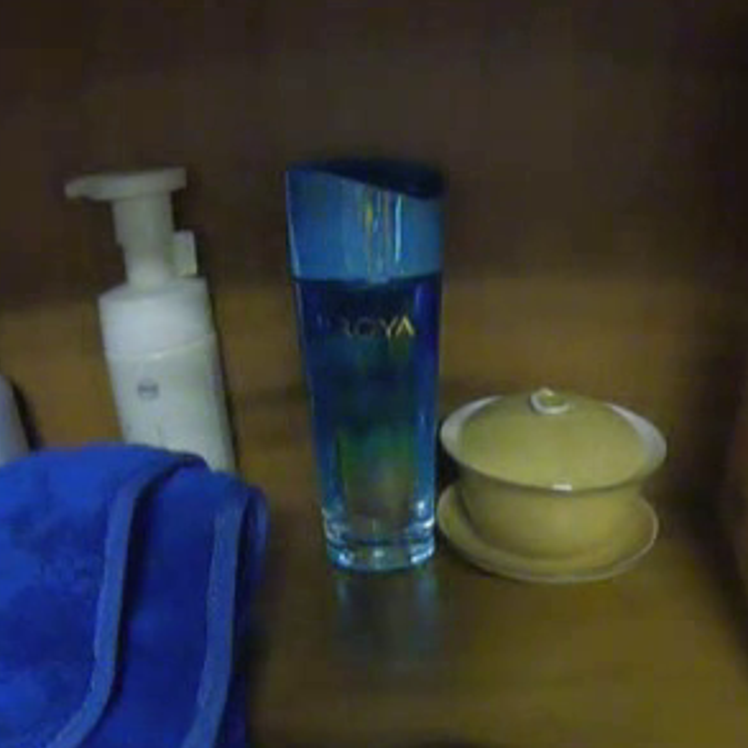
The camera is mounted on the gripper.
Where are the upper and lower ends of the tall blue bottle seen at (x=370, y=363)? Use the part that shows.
(x=361, y=158) and (x=383, y=569)
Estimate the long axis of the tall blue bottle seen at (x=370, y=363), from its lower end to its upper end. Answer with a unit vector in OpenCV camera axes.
x=-0.05, y=-0.90, z=-0.43
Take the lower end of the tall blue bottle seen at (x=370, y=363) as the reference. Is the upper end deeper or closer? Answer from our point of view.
Closer.
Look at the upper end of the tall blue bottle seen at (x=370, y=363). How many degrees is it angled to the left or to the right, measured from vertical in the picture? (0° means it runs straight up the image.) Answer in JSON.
{"direction": "left", "degrees": 3}
